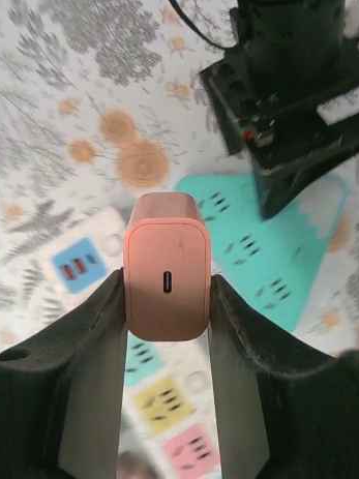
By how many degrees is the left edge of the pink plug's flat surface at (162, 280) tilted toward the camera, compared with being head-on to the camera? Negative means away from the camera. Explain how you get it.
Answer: Normal (right, down, forward): (0.03, 0.18, -0.98)
Result: 0
